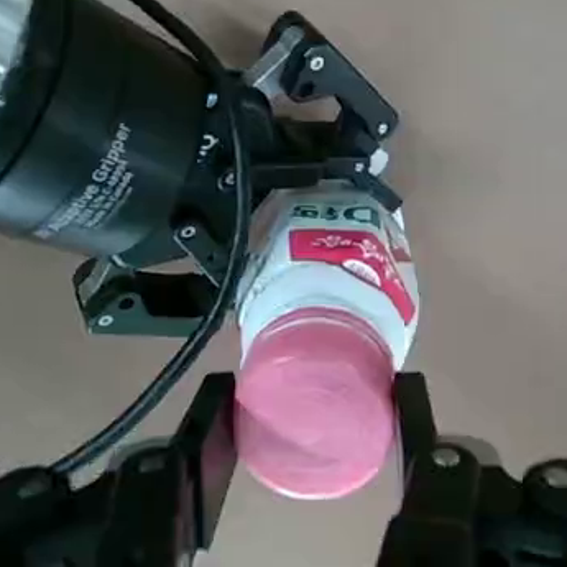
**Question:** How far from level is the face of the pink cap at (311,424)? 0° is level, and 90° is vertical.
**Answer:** 7°

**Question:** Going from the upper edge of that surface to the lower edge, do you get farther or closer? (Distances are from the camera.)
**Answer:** farther

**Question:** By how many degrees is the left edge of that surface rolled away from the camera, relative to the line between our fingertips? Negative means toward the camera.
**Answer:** 1

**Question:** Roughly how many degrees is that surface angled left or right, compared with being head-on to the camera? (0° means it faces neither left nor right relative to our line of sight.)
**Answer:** 5° left

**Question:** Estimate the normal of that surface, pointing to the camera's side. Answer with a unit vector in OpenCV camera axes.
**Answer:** x=-0.12, y=0.20, z=-0.97

